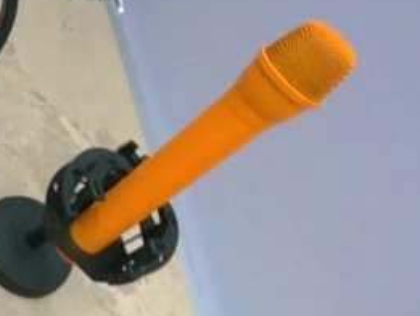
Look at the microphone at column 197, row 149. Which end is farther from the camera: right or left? Left
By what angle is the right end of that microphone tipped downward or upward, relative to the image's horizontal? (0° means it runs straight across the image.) 38° up
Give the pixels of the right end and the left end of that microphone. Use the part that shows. column 341, row 37 and column 75, row 243
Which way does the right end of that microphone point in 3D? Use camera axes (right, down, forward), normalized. x=0.72, y=-0.59, z=-0.36
